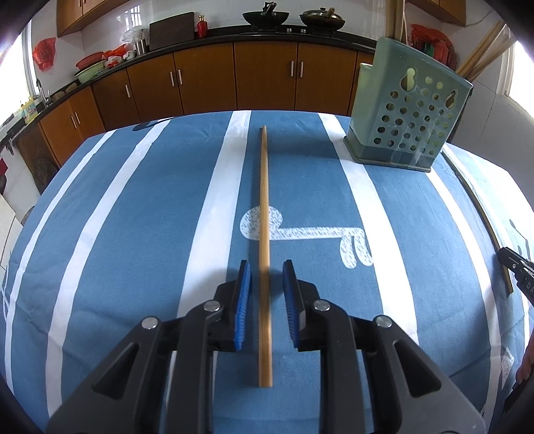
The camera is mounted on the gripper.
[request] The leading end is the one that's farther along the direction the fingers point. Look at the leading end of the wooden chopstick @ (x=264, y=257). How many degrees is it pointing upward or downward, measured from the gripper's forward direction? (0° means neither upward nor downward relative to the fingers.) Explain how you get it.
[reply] Ends: upper (x=264, y=126); lower (x=265, y=387)
Axis, lower to upper (right, down, forward): [-0.01, -0.77, 0.63]
Fingers: [-0.01, -0.26, 0.97]
Result: up by 36°
